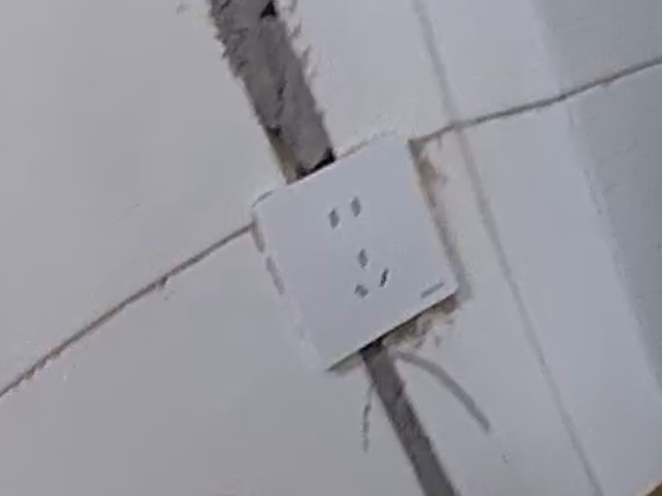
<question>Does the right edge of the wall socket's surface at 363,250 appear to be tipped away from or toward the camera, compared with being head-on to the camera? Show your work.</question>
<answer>Normal (right, down, forward): x=0.15, y=0.03, z=-0.99
Result: away</answer>
